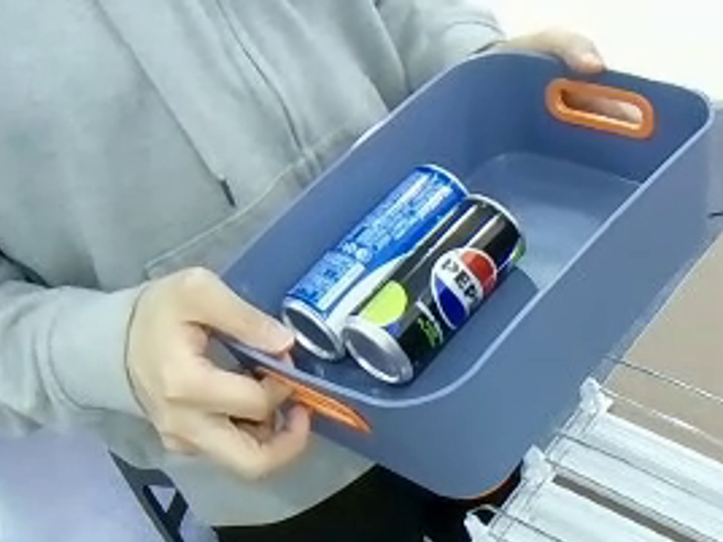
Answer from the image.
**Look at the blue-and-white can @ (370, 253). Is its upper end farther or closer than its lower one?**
farther

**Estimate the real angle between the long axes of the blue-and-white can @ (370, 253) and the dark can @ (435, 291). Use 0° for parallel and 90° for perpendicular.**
3°

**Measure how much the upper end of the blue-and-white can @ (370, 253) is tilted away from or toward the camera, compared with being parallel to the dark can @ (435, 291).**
3° toward

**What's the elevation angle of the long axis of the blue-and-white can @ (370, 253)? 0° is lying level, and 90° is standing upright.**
0°

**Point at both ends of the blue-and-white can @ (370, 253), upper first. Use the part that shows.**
(451, 173) and (291, 336)

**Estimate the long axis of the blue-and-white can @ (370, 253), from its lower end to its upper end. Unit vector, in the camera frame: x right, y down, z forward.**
(0.63, -0.66, 0.40)

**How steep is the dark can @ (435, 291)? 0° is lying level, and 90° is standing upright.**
2°

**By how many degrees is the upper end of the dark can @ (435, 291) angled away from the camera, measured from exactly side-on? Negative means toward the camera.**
29

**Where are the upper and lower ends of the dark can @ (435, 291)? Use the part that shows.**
(510, 215) and (363, 368)

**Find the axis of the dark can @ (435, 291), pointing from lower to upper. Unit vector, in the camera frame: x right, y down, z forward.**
(0.63, -0.64, 0.44)

